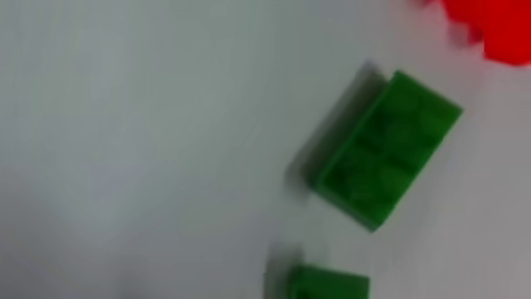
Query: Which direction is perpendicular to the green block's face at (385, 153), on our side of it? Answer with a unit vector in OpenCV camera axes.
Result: [0.17, -0.15, -0.97]
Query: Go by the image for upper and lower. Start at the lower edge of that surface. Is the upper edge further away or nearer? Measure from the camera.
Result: Further away
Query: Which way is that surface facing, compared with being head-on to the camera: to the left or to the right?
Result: Right
